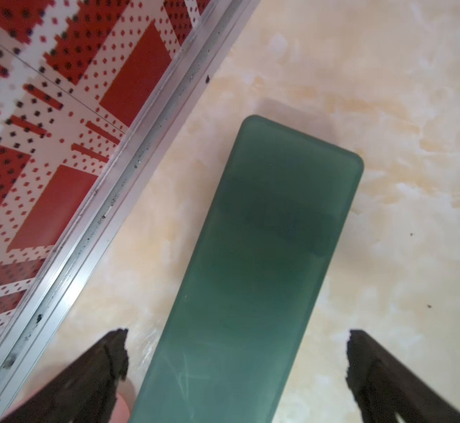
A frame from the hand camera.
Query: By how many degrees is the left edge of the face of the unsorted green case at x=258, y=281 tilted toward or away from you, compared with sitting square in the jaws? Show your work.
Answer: Normal (right, down, forward): (-0.05, -0.03, -1.00)
Line between the fingertips: (1.00, 0.00, -0.02)
Result: away from me by 2 degrees
